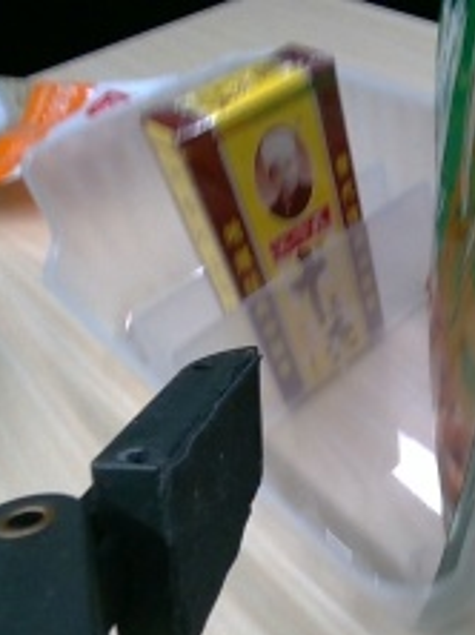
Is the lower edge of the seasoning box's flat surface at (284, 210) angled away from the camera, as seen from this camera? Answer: yes
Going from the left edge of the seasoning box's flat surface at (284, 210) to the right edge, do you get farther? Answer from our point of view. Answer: yes
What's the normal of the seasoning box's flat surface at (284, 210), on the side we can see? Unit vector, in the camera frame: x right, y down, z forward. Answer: (0.54, 0.43, -0.72)
